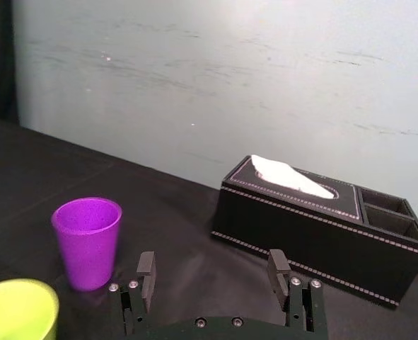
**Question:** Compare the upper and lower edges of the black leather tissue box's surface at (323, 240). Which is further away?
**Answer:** Lower.

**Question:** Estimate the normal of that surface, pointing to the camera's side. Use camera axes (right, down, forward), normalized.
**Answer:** [-0.39, 0.31, -0.87]

